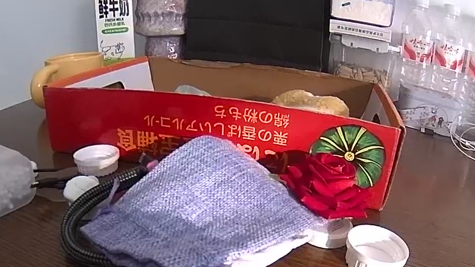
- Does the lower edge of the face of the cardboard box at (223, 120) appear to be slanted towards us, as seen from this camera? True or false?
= False
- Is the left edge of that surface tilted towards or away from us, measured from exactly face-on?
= Away from us
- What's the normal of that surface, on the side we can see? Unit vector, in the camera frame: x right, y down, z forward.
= (-0.26, 0.33, -0.91)
